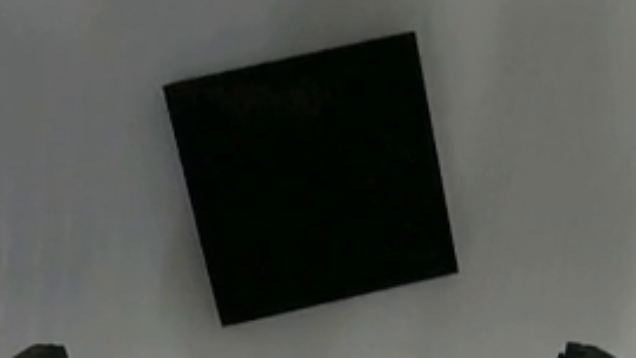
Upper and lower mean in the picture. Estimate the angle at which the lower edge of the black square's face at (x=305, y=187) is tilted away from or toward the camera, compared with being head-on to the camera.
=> Away by 9°
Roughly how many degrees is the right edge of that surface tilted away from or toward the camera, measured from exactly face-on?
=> Away by 4°
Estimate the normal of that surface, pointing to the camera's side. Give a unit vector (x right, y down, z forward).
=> [0.09, 0.14, -0.99]
